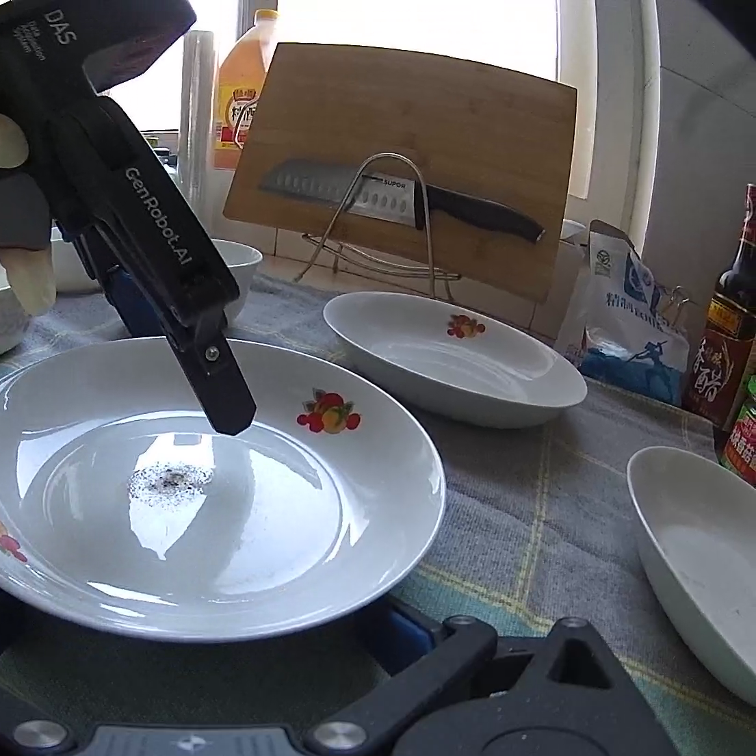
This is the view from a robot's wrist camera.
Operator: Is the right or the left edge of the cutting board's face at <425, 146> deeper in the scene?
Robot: Left.
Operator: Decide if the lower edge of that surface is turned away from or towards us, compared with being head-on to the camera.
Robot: Towards.
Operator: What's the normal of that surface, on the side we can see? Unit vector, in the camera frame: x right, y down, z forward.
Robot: x=-0.20, y=-0.08, z=-0.98
